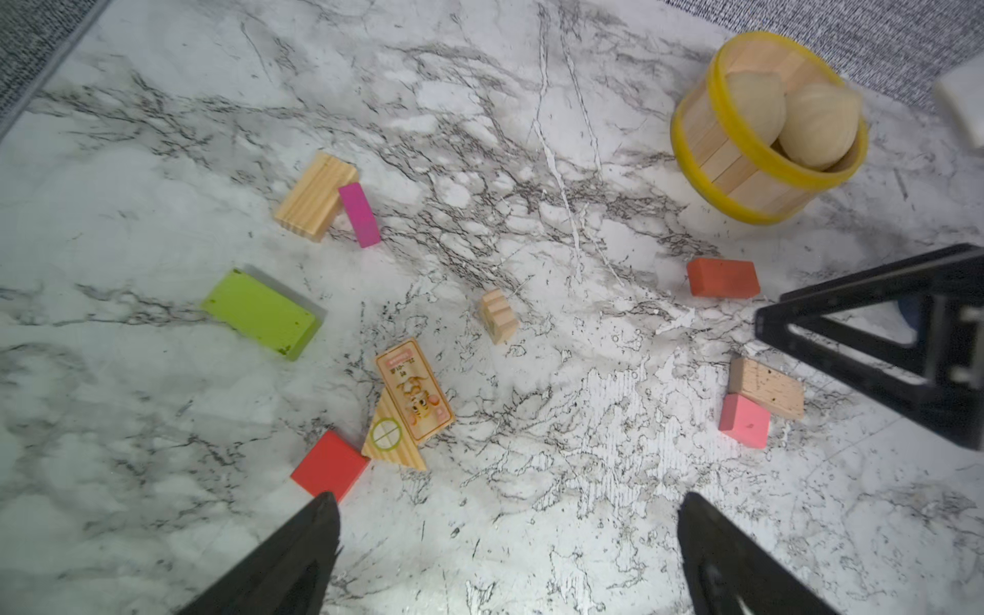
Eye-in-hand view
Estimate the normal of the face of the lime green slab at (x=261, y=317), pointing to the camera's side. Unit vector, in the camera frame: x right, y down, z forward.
x=0.18, y=-0.31, z=-0.94
